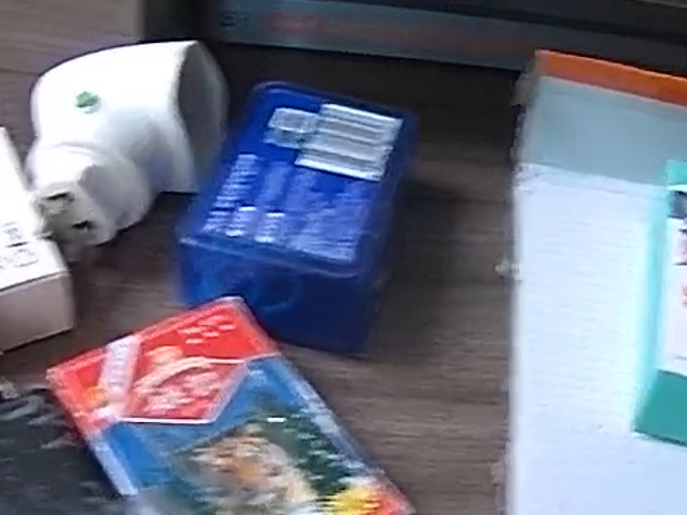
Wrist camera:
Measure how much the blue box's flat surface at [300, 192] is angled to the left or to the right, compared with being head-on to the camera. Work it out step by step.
Normal (right, down, forward): [0.09, -0.71, -0.69]
Result: 5° to the right

